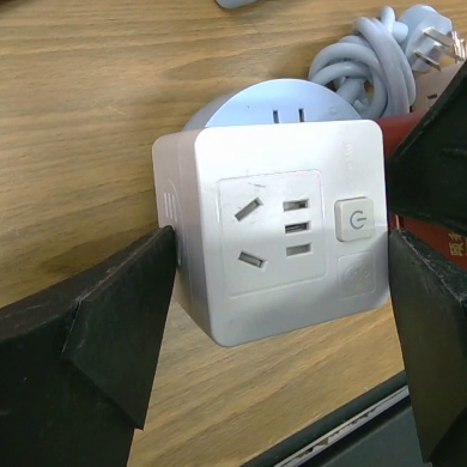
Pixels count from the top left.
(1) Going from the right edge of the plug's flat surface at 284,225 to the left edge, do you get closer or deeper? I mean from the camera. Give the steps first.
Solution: Normal (right, down, forward): (0.29, 0.13, -0.95)
Result: Closer
